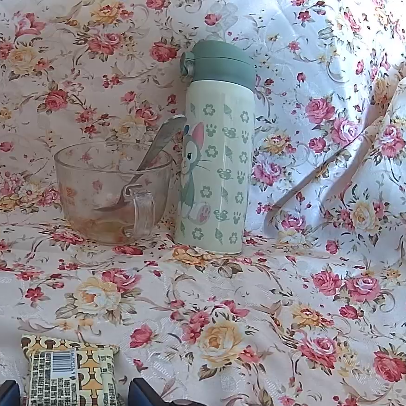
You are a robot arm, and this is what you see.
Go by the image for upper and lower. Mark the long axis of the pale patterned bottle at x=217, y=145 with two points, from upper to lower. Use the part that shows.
x=217, y=40 and x=209, y=251
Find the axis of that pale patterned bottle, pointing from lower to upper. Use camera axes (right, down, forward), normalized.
[0.10, -0.99, -0.07]
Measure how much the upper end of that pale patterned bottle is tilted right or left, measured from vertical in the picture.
right by 2 degrees
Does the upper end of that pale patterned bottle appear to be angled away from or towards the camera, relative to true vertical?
away
